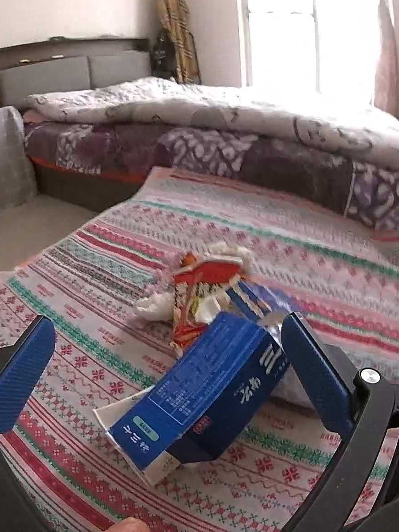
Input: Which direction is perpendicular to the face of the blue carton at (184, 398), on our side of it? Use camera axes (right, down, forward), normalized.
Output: (-0.41, -0.77, -0.49)
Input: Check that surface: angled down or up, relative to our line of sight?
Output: Up.
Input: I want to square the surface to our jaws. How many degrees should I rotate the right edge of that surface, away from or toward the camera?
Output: Turn it 28 degrees away from the camera.
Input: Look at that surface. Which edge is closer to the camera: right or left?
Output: Right.
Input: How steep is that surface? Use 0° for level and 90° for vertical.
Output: 25 degrees.
